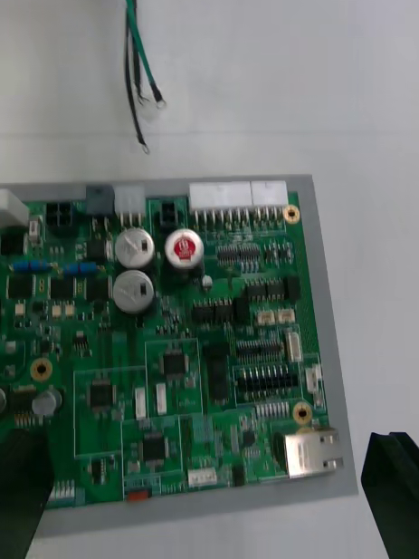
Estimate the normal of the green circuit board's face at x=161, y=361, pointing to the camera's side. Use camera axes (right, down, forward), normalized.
[0.06, -0.15, -0.99]
